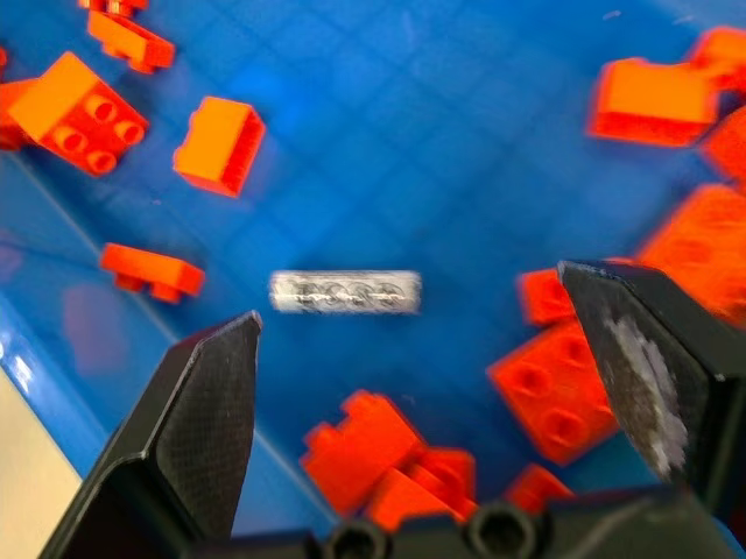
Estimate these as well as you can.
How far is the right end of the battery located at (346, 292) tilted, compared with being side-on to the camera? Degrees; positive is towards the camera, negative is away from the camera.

8

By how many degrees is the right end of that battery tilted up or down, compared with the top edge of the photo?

up by 1 deg

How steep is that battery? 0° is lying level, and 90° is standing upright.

2 deg

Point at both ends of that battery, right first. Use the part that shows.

(421, 291) and (269, 293)

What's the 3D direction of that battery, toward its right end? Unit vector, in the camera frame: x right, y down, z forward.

x=1.00, y=-0.01, z=-0.07

